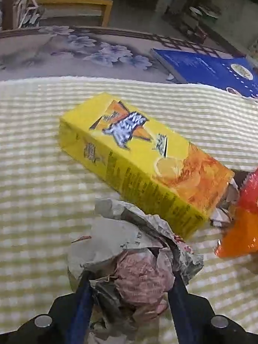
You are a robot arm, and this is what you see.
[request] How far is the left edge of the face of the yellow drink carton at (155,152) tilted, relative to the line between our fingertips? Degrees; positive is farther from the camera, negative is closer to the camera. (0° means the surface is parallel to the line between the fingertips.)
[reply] -11
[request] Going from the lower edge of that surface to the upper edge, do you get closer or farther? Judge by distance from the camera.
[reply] farther
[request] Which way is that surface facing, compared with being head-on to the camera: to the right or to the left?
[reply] right
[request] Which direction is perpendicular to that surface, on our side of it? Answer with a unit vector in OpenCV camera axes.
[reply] [0.19, -0.59, -0.78]
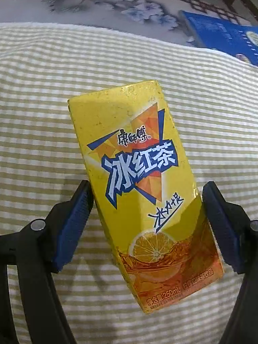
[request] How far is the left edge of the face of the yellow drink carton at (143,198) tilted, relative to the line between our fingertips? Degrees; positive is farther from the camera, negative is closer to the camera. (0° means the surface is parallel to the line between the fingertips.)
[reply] -14
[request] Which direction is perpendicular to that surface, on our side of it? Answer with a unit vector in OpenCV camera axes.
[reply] [0.16, -0.06, -0.99]
